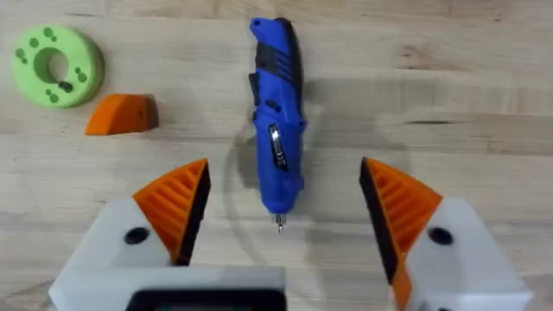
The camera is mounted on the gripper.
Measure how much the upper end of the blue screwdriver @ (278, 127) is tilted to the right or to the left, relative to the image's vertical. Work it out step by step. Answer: Ends: upper (275, 17); lower (281, 232)
Result: to the left by 2 degrees
